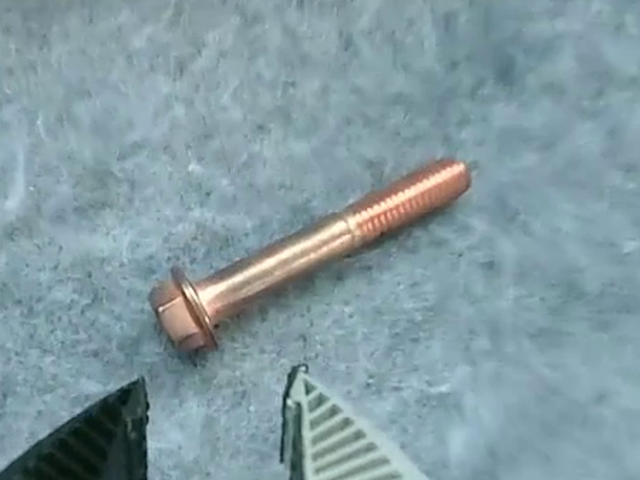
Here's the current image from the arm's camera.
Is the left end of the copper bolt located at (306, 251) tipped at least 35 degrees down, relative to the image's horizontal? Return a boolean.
false
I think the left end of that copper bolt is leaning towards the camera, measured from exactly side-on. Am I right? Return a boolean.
true
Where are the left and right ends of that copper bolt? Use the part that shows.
(160, 324) and (469, 169)
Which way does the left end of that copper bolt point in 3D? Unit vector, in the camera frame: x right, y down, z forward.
(-0.86, 0.43, -0.27)
